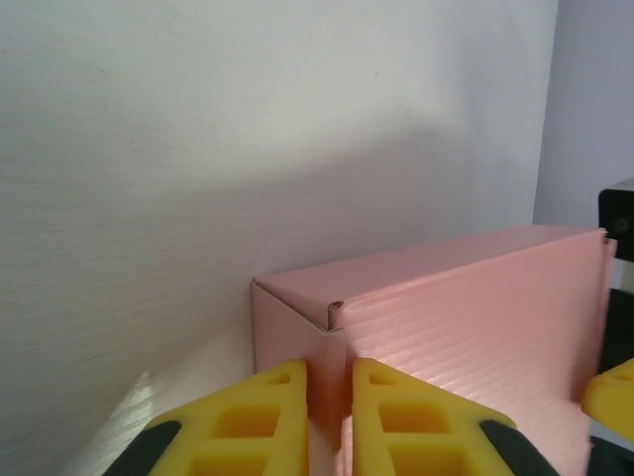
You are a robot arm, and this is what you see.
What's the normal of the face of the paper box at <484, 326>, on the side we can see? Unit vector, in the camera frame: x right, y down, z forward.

x=0.59, y=0.13, z=-0.80

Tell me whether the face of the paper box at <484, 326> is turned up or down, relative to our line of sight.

Down

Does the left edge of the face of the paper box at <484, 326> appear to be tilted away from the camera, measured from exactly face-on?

No

